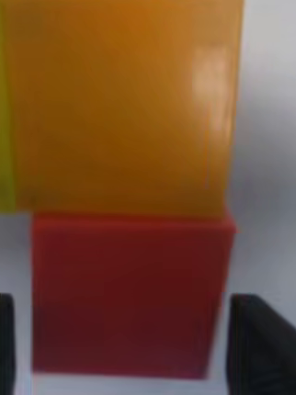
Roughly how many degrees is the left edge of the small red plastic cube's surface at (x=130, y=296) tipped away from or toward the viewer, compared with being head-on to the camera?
Toward by 1°.
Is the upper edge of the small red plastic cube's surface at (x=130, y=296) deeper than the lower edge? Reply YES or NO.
NO
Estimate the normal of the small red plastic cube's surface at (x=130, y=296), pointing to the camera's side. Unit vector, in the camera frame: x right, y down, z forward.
[0.05, 0.42, -0.91]
